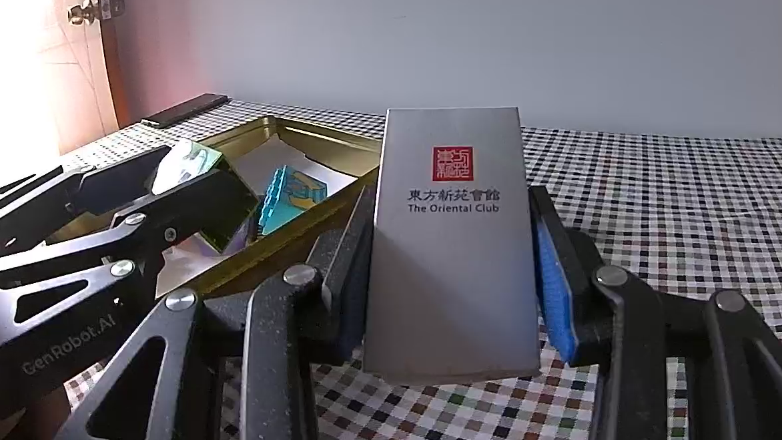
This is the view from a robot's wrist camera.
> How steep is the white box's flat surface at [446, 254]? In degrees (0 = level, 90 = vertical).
36°
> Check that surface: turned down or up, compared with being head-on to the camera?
up
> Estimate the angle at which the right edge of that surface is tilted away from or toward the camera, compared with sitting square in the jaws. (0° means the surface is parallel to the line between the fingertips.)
3° toward the camera
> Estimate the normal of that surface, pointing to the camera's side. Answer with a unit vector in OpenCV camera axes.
[-0.17, -0.34, -0.92]
